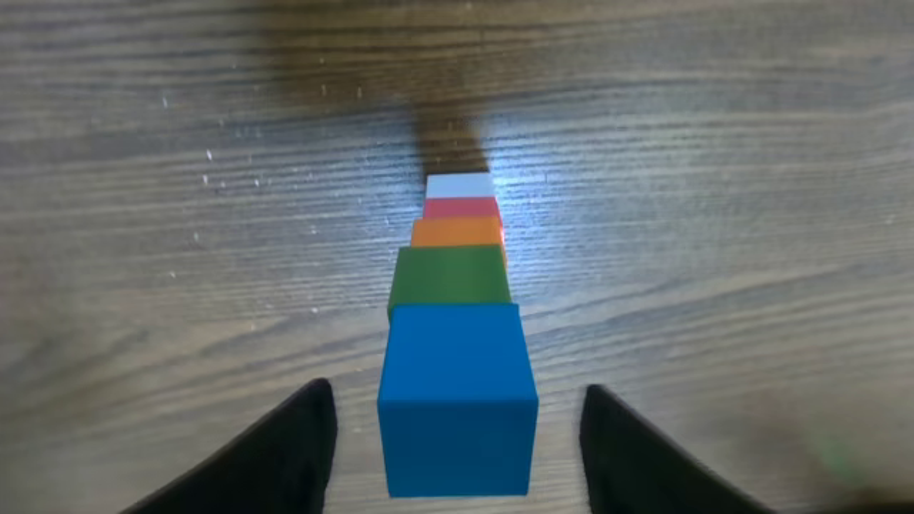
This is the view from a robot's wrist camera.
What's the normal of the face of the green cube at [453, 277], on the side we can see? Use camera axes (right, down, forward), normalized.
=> [-0.04, -0.85, -0.52]
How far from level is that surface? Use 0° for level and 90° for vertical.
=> 87°.
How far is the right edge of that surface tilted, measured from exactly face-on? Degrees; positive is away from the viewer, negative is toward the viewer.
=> -5
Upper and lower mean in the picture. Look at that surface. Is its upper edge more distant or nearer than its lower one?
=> More distant.
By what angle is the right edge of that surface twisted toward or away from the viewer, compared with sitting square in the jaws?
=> Toward by 3°.
